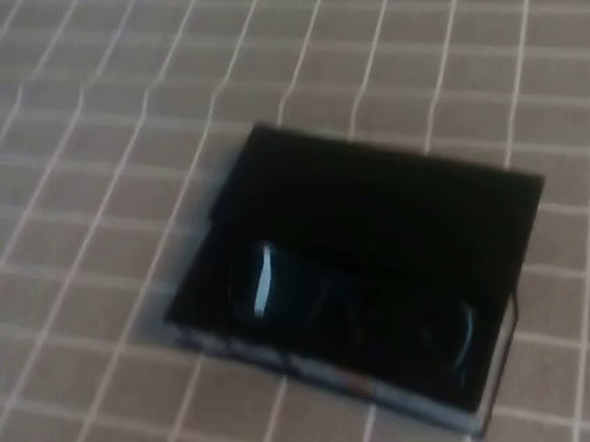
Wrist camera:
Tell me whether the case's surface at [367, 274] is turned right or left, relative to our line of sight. Left.
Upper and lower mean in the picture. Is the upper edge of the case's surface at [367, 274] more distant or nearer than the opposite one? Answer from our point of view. More distant.
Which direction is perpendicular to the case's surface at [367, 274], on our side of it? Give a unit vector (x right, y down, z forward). x=-0.26, y=-0.48, z=-0.84
